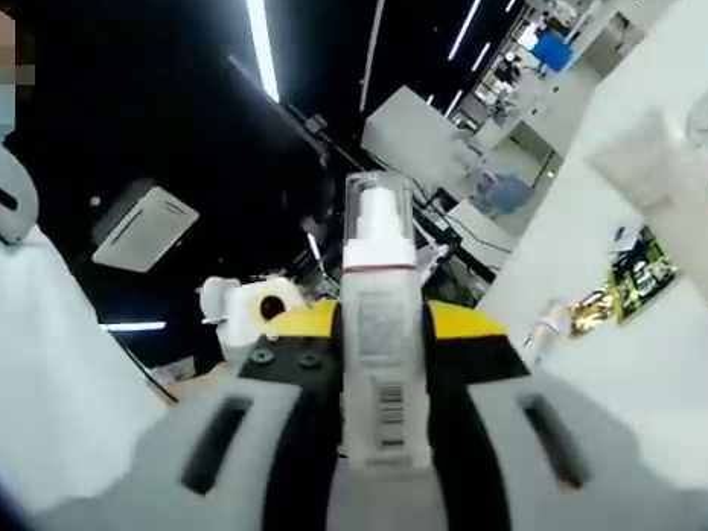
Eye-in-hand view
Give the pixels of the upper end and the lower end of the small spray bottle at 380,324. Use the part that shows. 376,172 and 385,471
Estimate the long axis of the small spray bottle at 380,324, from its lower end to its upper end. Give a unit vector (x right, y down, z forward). x=0.01, y=-0.98, z=0.22
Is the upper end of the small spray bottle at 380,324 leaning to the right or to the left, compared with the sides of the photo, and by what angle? Left by 2 degrees
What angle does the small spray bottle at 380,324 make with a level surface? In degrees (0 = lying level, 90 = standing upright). 41 degrees
